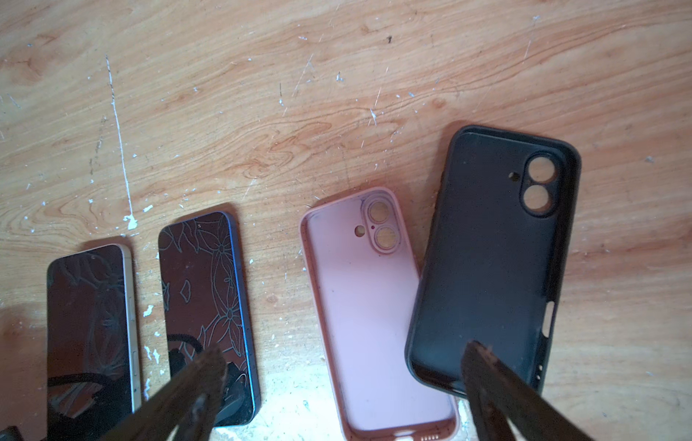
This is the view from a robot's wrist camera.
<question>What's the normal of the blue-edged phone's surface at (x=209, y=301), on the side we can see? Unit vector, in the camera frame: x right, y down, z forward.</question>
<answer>x=-0.23, y=-0.07, z=-0.97</answer>
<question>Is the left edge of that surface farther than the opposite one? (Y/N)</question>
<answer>Y</answer>
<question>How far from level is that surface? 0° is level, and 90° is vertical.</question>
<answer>2 degrees.</answer>
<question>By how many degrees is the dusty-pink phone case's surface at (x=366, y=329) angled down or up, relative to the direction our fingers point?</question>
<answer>Up by 33 degrees.</answer>
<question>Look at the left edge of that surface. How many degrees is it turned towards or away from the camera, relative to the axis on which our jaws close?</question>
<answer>Away by 11 degrees.</answer>
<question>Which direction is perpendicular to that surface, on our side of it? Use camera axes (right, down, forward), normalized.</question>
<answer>x=-0.19, y=-0.10, z=-0.98</answer>
